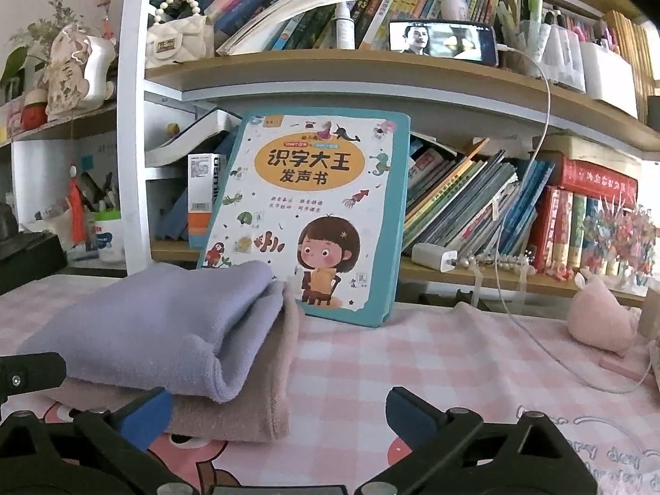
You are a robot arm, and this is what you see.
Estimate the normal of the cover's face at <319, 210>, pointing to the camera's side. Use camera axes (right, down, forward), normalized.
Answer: [-0.17, -0.33, -0.93]
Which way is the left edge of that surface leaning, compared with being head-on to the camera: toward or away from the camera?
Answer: Away
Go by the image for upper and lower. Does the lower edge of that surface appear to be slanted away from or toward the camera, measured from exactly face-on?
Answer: Toward
